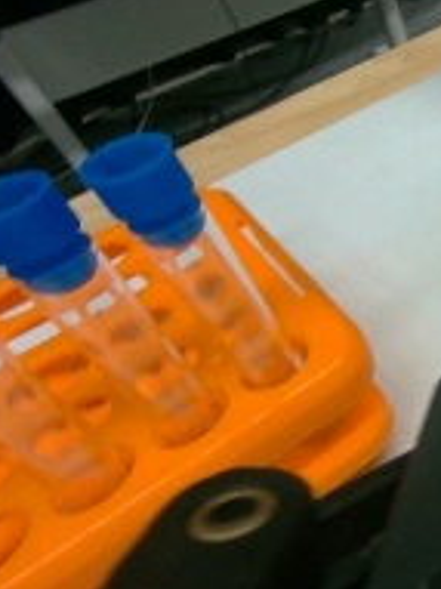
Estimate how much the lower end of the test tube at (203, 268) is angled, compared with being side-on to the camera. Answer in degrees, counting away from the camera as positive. 39
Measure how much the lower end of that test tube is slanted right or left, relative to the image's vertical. right by 36 degrees
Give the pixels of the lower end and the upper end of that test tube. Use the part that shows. (284, 380) and (112, 143)
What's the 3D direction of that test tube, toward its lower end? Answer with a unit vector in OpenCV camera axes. (0.41, 0.64, 0.64)
